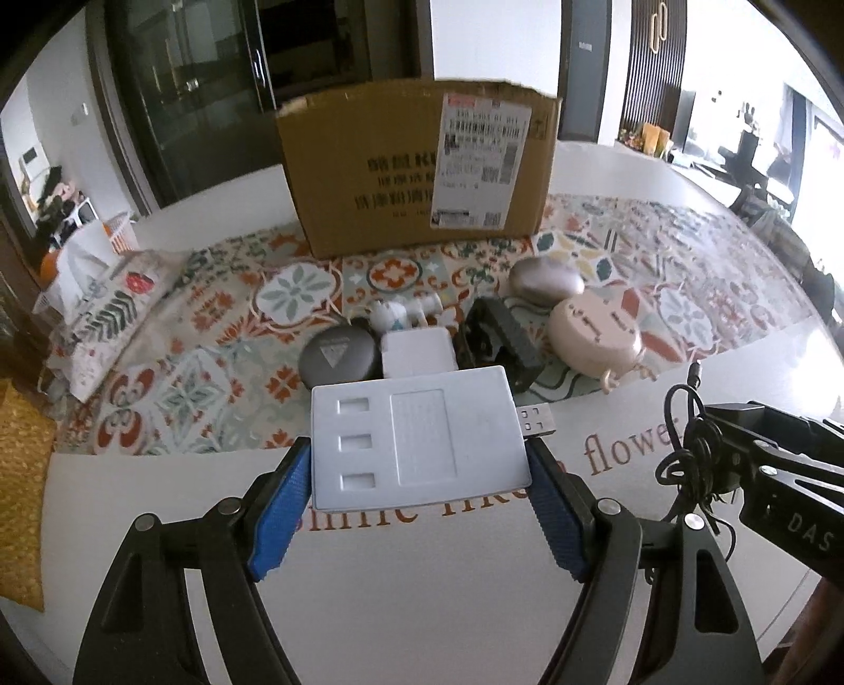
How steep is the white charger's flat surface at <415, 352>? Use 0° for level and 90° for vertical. 1 degree
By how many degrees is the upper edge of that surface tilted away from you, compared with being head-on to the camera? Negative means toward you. 38
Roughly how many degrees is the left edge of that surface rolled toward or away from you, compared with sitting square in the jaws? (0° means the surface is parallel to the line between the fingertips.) 3 degrees away from me
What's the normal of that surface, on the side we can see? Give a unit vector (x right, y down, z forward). (-0.03, -0.63, -0.77)
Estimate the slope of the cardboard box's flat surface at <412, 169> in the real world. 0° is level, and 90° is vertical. 90 degrees
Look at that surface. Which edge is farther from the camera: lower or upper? The lower edge
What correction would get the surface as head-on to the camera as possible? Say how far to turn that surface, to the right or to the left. Turn it 5 degrees to the left
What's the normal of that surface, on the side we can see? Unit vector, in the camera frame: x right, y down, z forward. (0.10, 0.77, -0.63)
